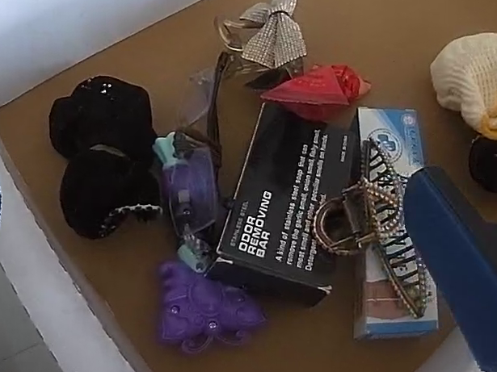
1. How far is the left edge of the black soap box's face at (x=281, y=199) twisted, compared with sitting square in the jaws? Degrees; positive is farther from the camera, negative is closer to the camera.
-7
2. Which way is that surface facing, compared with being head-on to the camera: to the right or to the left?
To the right.
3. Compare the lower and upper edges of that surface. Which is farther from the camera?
The upper edge.
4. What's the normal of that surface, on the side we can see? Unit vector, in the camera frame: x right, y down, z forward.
[0.22, -0.43, -0.87]
